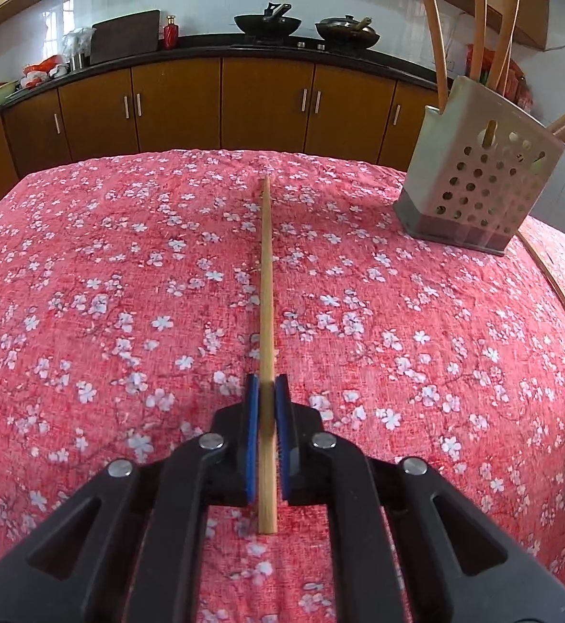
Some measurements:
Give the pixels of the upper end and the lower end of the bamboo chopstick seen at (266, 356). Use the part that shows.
(266, 177) and (267, 533)
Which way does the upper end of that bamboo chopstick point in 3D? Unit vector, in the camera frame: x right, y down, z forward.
[-0.04, -0.78, 0.62]
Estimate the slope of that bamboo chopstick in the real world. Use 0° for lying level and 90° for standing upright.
0°
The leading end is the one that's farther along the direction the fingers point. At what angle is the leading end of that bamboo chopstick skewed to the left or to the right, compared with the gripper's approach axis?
0°
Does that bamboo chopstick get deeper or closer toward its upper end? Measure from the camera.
deeper
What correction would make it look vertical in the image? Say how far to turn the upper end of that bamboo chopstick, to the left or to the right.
0°
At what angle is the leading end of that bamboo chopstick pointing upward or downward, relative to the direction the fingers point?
36° upward
